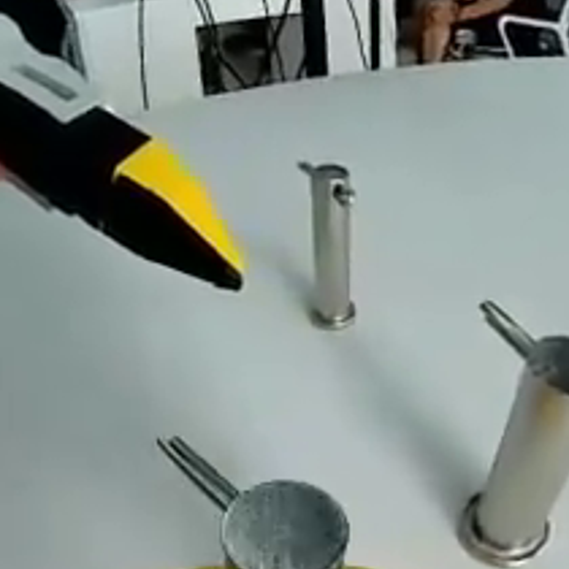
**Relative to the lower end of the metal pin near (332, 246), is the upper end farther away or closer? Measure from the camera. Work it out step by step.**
Ends: upper (331, 163); lower (332, 329)
Axis, lower to upper (right, down, forward): [-0.05, -0.81, -0.59]
Result: Closer

